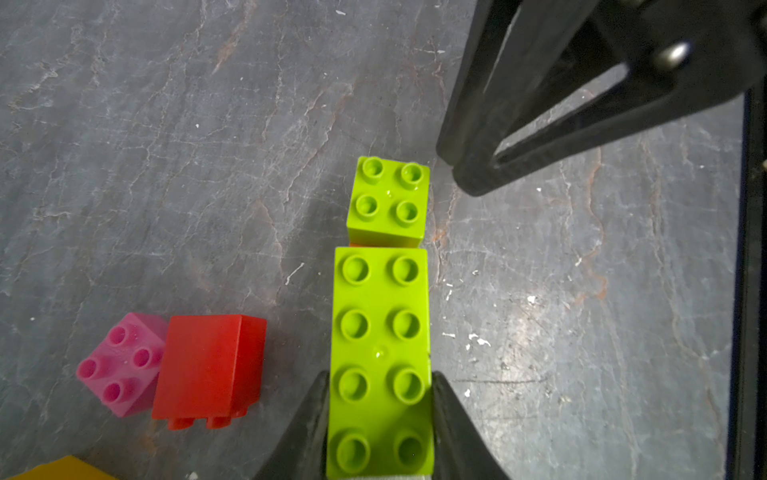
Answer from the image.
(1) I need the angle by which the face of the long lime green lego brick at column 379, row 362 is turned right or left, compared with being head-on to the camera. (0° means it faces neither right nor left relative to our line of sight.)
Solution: 3° right.
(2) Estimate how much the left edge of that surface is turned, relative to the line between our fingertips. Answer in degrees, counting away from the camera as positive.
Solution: -3
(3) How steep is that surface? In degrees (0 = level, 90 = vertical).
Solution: 3°.
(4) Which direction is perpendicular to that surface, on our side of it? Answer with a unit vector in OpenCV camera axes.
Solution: [0.07, -0.27, -0.96]
